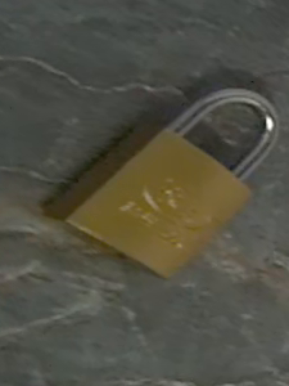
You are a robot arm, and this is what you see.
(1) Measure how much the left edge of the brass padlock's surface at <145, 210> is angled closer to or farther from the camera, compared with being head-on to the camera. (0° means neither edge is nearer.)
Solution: closer by 28°
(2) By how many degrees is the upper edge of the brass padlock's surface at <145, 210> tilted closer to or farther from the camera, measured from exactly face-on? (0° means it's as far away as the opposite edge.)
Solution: closer by 12°
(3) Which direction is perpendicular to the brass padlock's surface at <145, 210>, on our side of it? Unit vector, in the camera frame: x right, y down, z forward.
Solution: [0.45, 0.18, -0.87]
